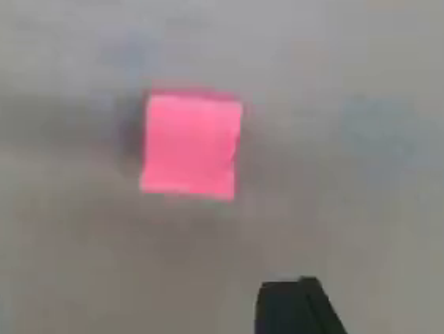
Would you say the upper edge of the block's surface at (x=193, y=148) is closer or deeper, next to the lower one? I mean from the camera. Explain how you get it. Normal (right, down, forward): x=0.13, y=0.19, z=-0.97
Result: closer
